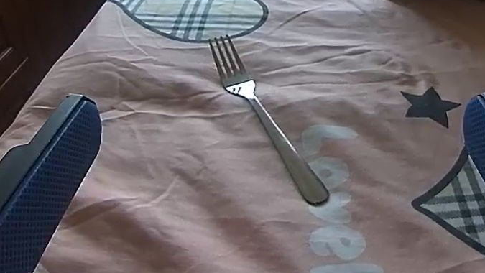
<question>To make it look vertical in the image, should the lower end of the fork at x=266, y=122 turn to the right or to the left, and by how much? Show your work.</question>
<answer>Ends: lower x=323, y=203; upper x=212, y=38
Result: turn it 34 degrees left</answer>
